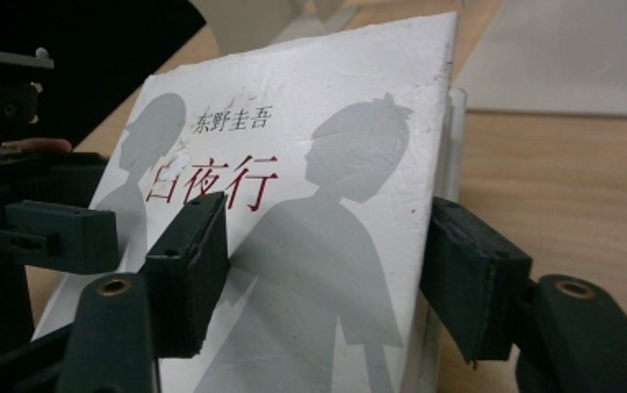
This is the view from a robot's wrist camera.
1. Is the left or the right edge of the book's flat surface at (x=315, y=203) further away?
The left edge
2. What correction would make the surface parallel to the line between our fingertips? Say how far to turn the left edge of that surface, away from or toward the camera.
Turn it 29 degrees toward the camera
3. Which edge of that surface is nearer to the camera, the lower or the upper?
The lower edge
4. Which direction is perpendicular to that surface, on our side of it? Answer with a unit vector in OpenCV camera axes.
x=-0.42, y=-0.37, z=-0.83
